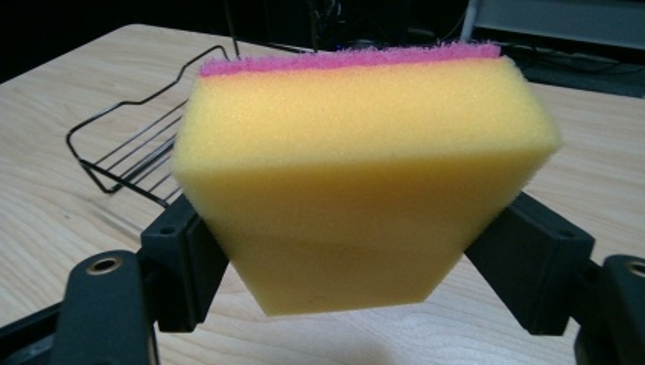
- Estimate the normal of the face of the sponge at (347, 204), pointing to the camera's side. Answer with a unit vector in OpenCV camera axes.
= (0.06, 0.82, -0.56)
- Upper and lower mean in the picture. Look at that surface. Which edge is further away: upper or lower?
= Lower.
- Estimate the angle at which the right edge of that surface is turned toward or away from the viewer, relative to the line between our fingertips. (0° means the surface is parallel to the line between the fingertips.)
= 3 degrees away.
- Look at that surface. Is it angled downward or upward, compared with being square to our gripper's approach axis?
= Down.
